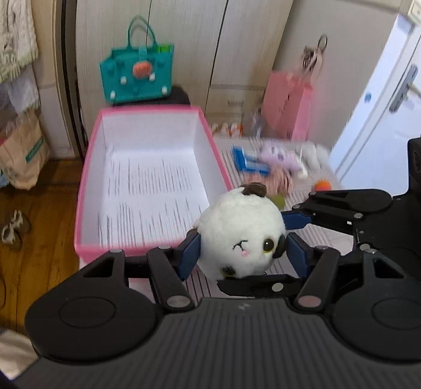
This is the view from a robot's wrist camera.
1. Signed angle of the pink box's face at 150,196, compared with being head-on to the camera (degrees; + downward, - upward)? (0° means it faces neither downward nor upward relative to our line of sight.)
-38
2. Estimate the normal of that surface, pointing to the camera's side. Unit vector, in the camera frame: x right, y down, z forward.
(0.15, -0.63, -0.76)
